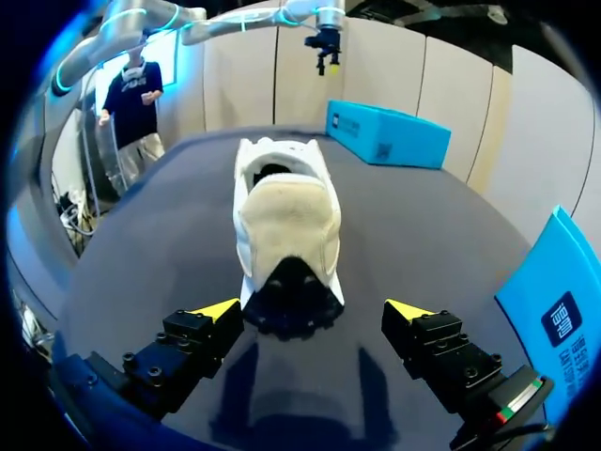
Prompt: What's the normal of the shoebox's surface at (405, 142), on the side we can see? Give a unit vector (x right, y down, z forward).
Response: [0.21, 0.61, -0.76]

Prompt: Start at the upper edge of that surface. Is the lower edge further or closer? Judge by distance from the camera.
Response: Further

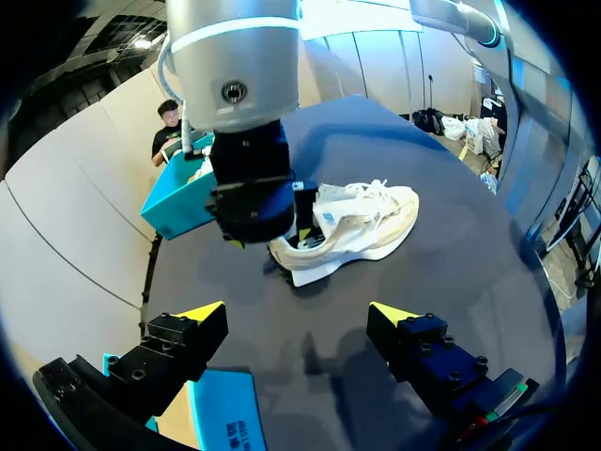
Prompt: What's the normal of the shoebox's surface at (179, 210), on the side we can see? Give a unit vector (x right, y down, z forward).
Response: [0.21, 0.74, -0.64]

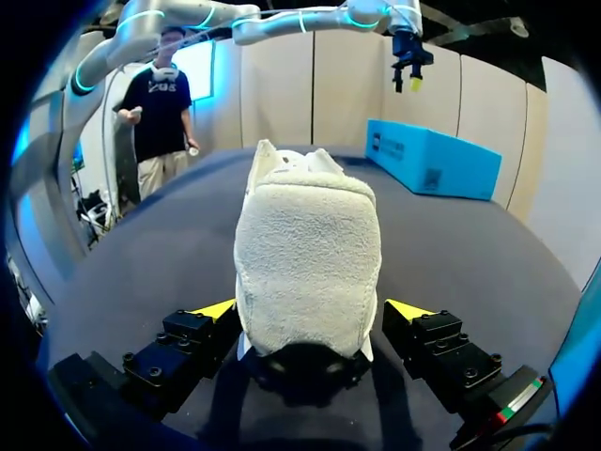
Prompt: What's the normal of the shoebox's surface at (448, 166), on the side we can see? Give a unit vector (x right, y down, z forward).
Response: [0.01, 0.53, -0.85]

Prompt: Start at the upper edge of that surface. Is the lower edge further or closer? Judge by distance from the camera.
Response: Further

